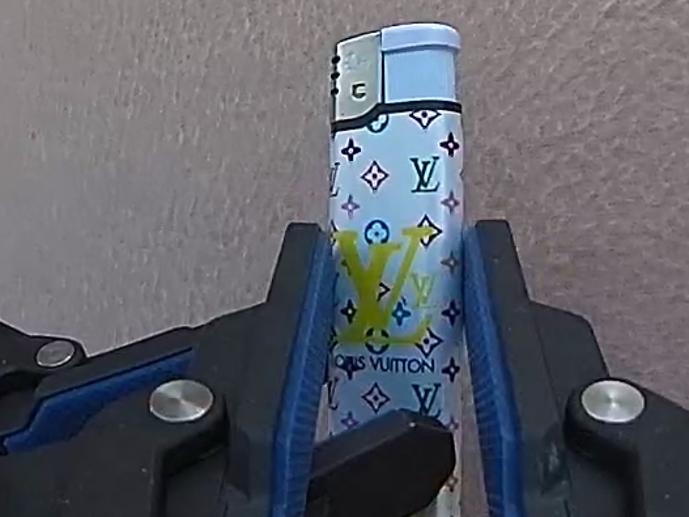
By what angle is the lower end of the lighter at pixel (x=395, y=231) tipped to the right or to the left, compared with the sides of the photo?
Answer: Right by 1°.
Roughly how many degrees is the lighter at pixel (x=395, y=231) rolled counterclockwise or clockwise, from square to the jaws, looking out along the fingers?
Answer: CCW by 1°.
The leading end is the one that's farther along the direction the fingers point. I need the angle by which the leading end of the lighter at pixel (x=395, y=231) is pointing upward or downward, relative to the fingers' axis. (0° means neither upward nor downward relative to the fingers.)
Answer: Up by 54°.
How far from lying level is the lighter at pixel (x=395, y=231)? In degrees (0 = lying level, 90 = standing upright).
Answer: 2°.
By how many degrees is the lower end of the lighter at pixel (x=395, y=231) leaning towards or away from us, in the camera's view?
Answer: Towards by 8°.
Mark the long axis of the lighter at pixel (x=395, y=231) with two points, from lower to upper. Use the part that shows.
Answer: (x=397, y=439) and (x=393, y=22)
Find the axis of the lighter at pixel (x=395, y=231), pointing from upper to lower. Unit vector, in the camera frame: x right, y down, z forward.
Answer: (-0.01, 0.99, -0.10)
